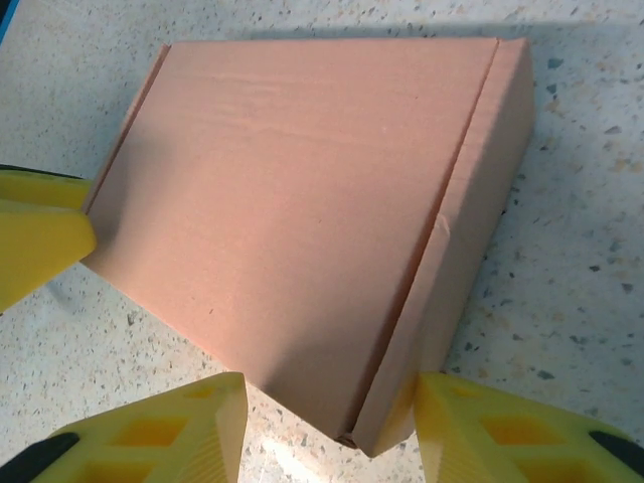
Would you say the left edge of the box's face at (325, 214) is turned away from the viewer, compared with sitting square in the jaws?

yes

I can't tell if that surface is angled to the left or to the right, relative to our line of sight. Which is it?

to the left

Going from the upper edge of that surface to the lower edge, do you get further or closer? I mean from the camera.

closer

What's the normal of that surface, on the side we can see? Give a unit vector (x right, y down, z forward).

x=-0.48, y=-0.29, z=-0.83

